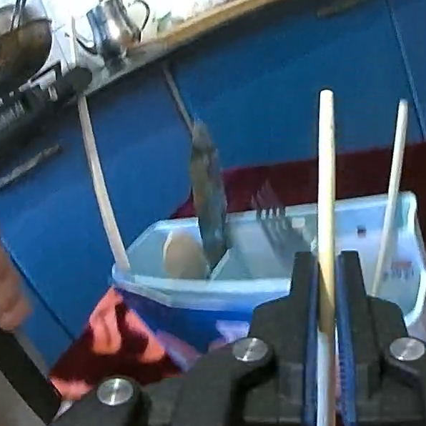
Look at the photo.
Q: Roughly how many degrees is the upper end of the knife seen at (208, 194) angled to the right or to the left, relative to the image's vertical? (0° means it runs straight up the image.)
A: to the left by 8°
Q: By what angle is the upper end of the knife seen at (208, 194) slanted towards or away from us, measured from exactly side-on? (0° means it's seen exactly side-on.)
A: towards us by 24°
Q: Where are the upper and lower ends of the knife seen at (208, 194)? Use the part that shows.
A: (199, 122) and (219, 265)
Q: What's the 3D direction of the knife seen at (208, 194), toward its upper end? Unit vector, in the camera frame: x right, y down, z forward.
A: [-0.13, -0.89, -0.43]
